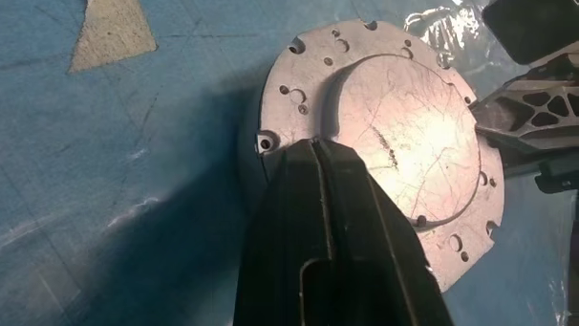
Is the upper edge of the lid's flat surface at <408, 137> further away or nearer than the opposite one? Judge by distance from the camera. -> Further away.
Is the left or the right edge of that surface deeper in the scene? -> The right edge.
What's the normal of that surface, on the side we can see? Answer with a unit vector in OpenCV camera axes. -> (0.46, -0.25, -0.85)
